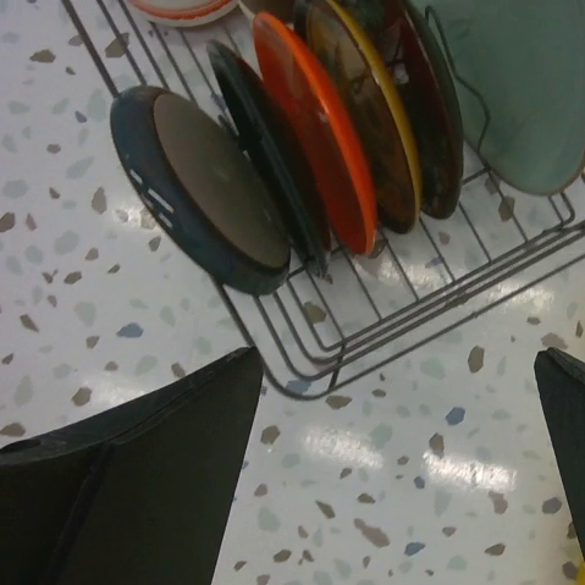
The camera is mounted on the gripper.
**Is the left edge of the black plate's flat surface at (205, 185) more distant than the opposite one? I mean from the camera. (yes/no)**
no

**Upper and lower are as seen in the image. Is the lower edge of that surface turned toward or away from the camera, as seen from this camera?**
toward

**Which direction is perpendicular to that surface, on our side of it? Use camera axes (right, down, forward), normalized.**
(0.79, -0.47, -0.40)

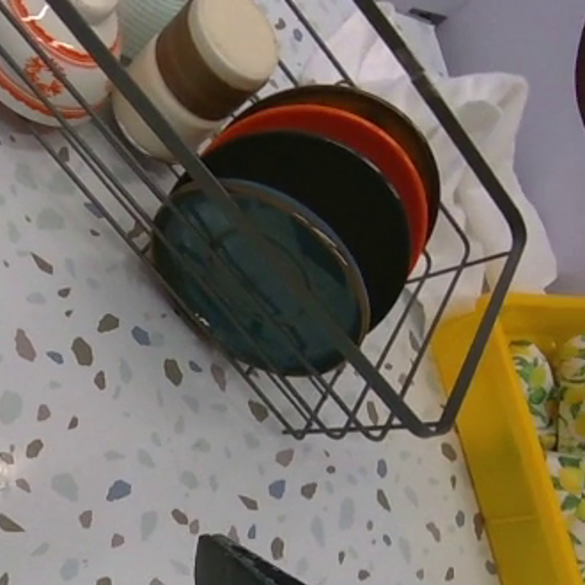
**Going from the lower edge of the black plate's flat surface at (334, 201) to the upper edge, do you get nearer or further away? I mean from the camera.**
nearer

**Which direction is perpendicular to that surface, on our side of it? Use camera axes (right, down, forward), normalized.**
(-0.19, 0.46, -0.87)

